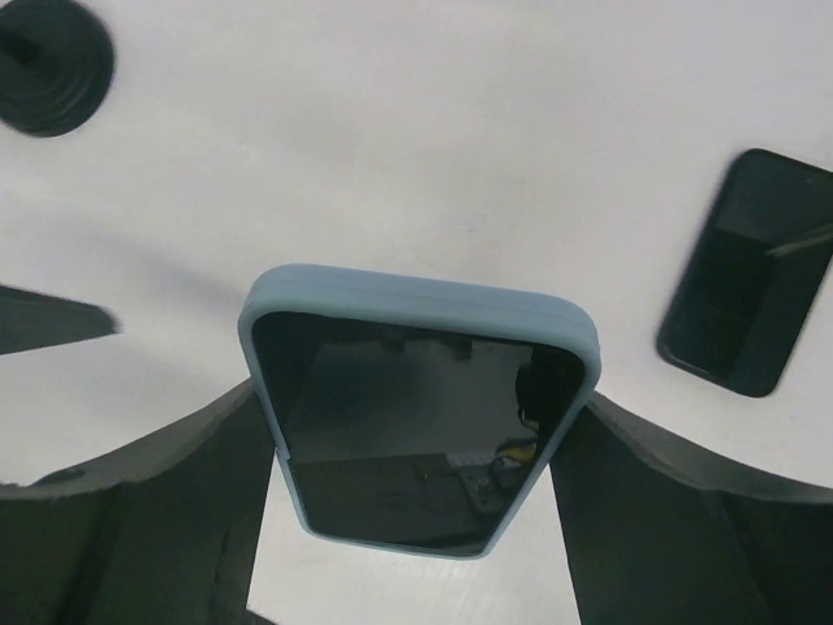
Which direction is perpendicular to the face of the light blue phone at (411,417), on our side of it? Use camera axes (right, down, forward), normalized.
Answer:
(-0.10, 0.69, -0.71)
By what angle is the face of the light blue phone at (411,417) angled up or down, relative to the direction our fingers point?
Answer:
6° up
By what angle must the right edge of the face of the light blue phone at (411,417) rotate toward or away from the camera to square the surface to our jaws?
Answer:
Turn it 6° away from the camera
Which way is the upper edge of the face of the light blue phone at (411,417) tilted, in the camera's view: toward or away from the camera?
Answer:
Toward the camera
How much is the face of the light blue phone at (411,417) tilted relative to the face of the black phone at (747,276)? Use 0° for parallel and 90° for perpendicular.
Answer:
50°
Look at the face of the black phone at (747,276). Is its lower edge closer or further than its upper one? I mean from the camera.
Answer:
Closer
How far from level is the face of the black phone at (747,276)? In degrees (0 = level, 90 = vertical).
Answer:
3°
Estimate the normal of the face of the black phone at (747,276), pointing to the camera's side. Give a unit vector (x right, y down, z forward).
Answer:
(-0.17, -0.10, -0.98)
